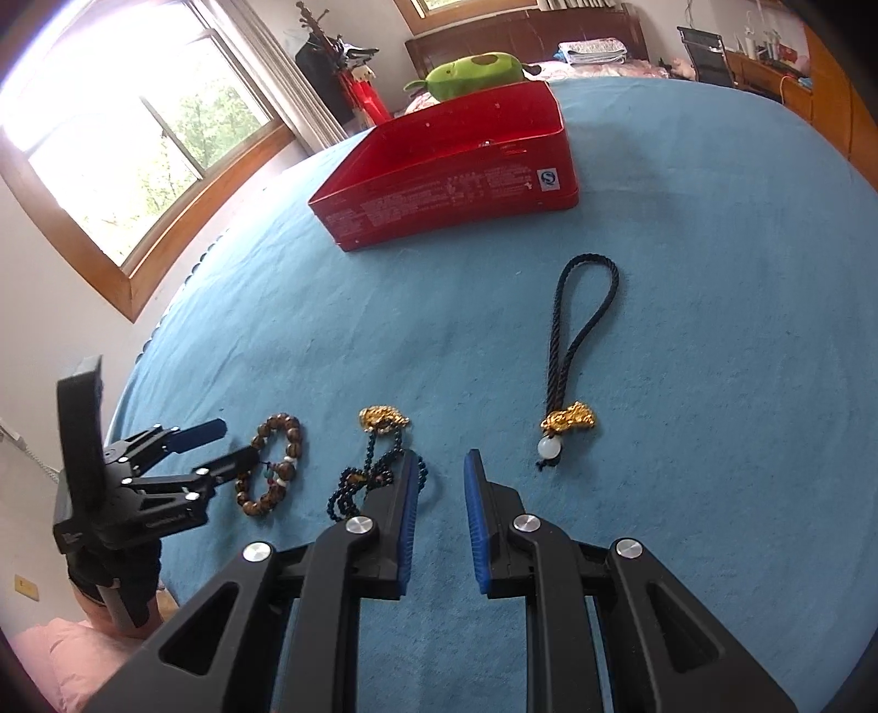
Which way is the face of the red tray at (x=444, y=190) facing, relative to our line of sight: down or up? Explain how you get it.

Normal (right, down, forward): x=-0.19, y=0.84, z=-0.52
Result: down

